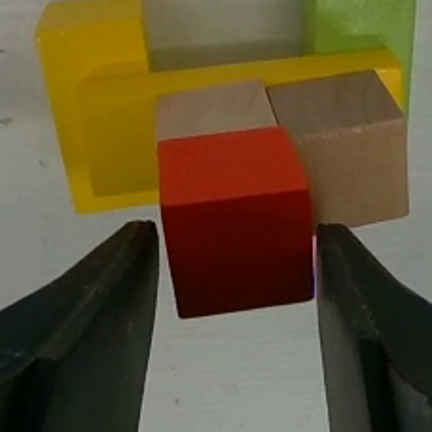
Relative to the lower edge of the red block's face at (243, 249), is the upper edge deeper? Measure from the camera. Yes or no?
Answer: No.
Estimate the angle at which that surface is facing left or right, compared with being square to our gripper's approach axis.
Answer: 8 deg right.
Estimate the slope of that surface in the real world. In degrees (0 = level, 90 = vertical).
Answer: 2 deg.
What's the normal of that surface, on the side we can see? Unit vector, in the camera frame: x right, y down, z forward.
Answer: x=0.07, y=0.53, z=-0.84
